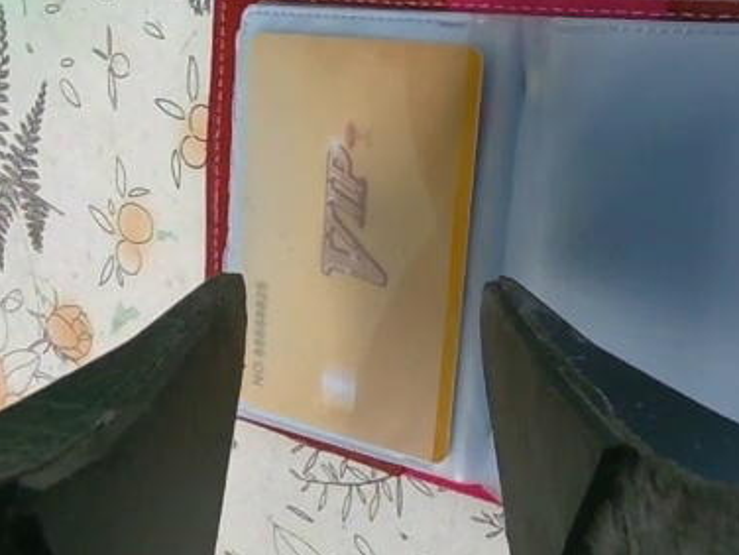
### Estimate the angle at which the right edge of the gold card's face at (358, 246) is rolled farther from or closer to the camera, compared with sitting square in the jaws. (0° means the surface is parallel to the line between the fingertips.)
29° closer to the camera

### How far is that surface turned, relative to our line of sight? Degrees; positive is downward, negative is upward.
12

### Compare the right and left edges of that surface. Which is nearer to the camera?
the right edge

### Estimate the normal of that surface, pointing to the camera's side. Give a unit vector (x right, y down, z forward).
(-0.49, 0.21, -0.85)

